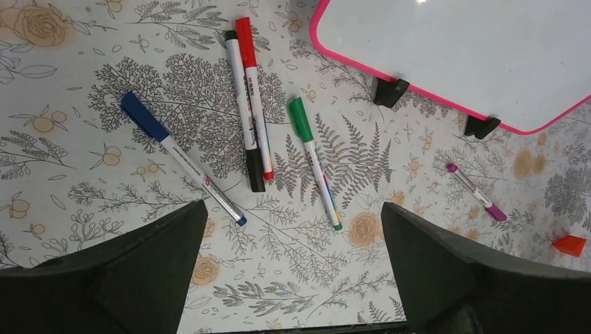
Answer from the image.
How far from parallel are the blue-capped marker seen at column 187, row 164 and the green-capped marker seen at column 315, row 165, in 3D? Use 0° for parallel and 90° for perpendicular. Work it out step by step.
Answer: Ends: upper column 123, row 95; lower column 244, row 223
Axis, lower to upper (right, down, forward): x=-0.59, y=-0.74, z=-0.33
Other ends: upper column 292, row 100; lower column 339, row 230
Other axis, lower to upper: x=-0.34, y=-0.91, z=-0.24
Result: 18 degrees
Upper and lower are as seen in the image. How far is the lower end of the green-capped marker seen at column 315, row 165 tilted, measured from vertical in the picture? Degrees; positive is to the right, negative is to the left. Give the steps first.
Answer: Ends: lower column 339, row 230; upper column 292, row 100
Result: 20
